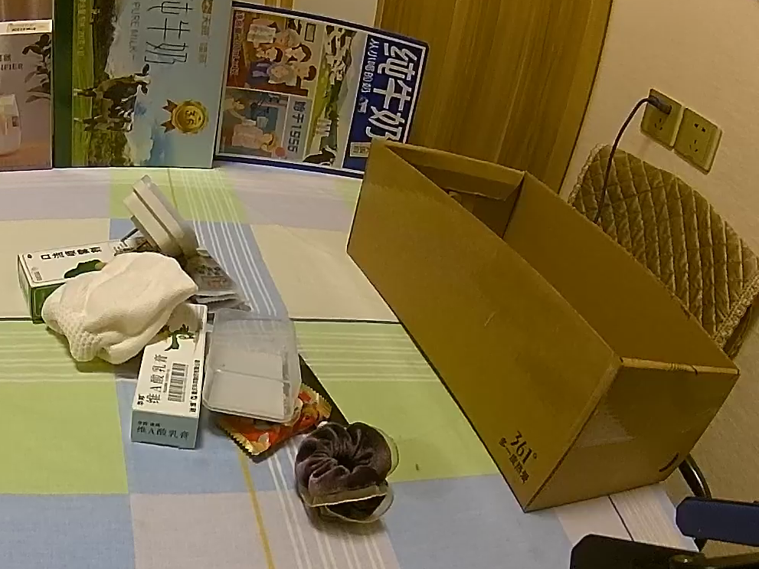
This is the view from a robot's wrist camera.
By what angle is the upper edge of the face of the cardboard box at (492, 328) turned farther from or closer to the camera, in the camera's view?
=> 1 degree closer
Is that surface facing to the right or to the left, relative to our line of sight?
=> left
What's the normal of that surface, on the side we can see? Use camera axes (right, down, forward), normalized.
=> (-0.86, 0.00, -0.51)
